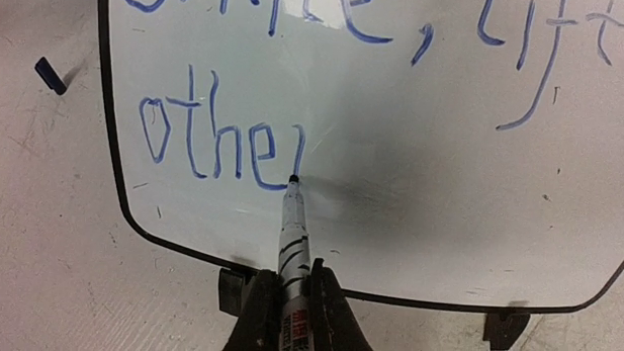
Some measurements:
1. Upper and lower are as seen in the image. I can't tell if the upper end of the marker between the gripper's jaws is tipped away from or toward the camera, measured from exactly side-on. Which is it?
away
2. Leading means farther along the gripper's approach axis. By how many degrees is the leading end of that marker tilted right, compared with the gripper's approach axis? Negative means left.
0
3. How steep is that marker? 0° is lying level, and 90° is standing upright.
37°
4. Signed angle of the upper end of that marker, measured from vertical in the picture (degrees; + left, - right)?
0
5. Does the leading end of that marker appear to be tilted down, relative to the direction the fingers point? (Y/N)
Y
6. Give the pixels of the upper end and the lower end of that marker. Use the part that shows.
(294, 175) and (295, 350)
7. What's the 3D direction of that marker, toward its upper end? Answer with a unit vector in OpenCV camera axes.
[-0.05, -0.48, 0.88]
